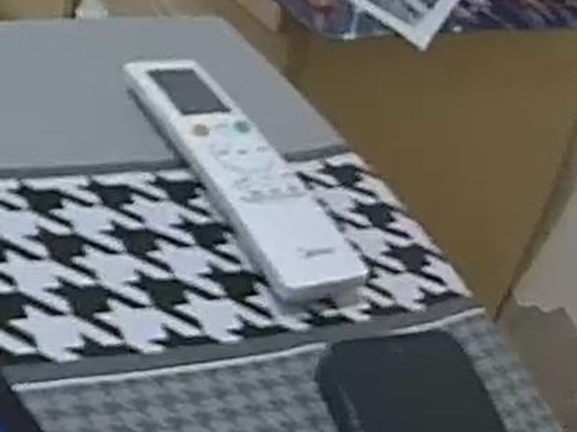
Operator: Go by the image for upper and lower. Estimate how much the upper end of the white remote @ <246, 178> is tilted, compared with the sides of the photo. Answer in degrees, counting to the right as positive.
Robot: -36
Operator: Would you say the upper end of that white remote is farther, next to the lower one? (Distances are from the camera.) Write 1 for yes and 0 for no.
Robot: 1
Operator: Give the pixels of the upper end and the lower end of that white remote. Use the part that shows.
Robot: <143, 48> and <339, 314>
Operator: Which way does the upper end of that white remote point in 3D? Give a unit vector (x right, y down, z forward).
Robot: (-0.49, -0.60, 0.63)
